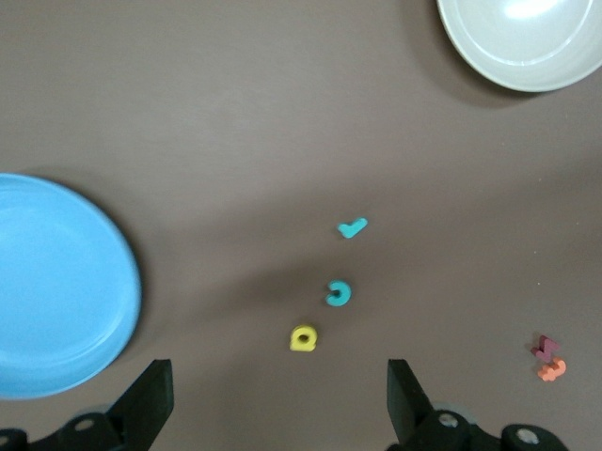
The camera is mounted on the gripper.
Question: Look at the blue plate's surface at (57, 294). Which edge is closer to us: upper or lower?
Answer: upper

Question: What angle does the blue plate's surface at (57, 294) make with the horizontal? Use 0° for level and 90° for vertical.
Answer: 2°

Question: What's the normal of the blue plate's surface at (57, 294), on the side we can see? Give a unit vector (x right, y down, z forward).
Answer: [0.09, 0.16, -0.98]

